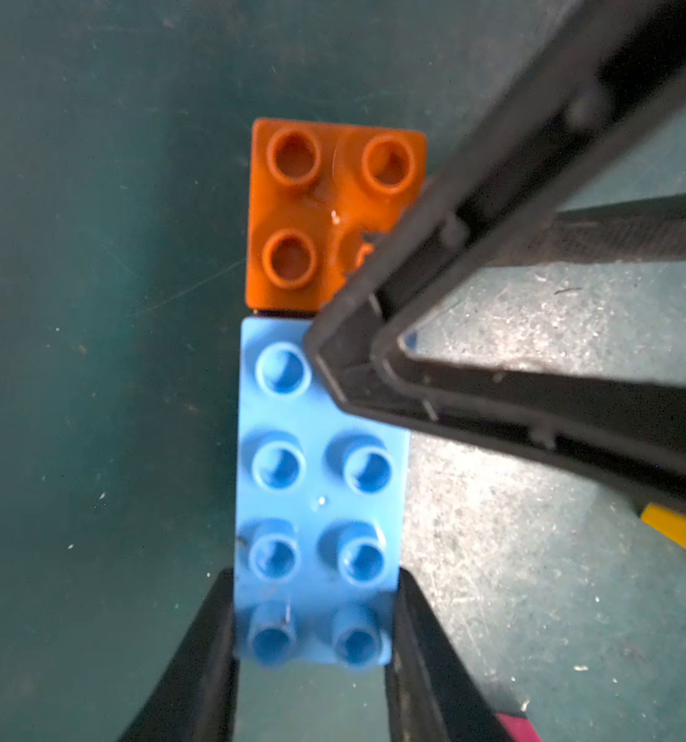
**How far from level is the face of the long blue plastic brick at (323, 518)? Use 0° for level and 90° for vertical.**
3 degrees.

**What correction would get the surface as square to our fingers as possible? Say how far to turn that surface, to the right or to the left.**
Turn it 2 degrees to the left.

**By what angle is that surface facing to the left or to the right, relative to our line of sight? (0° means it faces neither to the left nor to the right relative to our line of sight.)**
4 degrees to the right.

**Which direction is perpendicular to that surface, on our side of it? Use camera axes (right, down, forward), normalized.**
[0.11, 0.06, -0.99]

